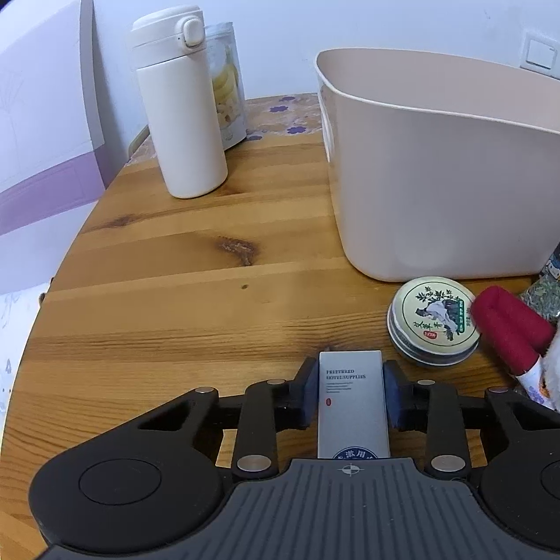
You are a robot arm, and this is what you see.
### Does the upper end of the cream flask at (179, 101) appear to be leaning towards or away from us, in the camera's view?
towards us

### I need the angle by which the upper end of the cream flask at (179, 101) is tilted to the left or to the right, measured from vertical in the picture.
12 deg to the left

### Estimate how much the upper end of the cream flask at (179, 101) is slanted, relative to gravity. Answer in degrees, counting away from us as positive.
-3

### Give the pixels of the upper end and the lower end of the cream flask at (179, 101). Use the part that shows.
(164, 9) and (204, 195)

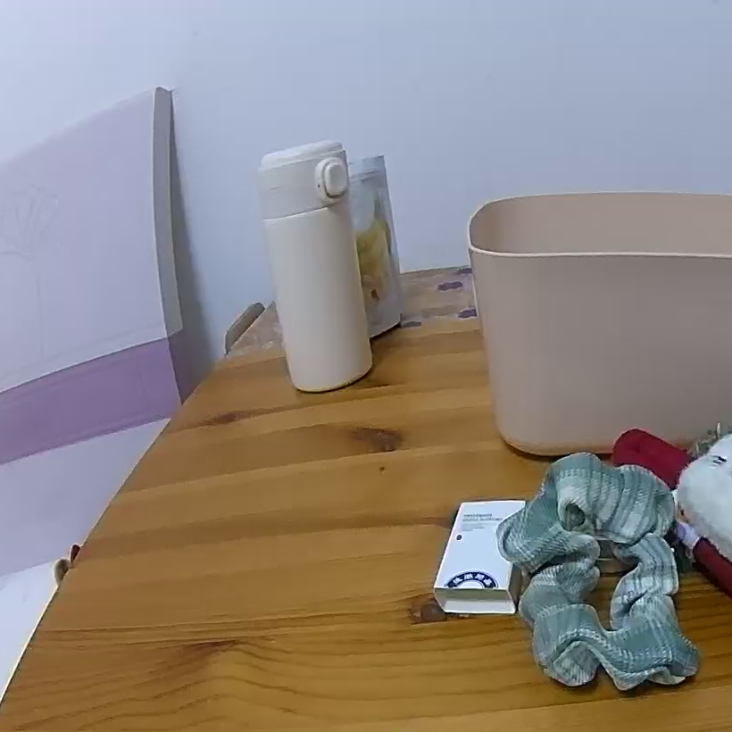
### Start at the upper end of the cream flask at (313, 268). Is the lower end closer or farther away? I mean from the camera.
farther away

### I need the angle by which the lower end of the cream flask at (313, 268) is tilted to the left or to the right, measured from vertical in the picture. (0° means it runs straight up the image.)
11 deg to the right

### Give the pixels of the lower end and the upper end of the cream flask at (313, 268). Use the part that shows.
(340, 388) and (292, 148)

